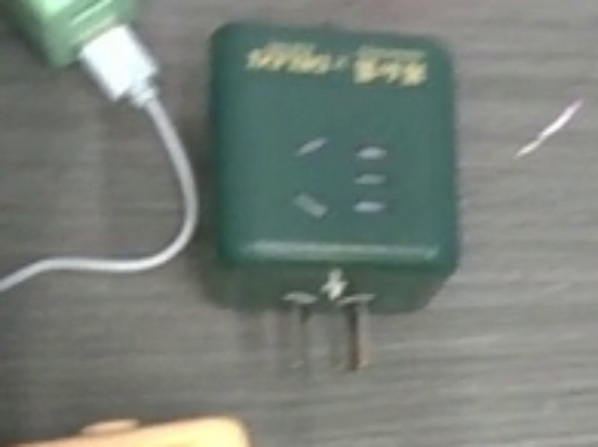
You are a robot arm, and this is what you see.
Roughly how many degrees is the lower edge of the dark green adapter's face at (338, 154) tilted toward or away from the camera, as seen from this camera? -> Toward by 15°.
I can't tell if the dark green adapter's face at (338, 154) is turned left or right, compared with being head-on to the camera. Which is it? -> Right.
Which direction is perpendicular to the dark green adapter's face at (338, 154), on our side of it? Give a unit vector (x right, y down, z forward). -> [0.10, -0.21, -0.97]
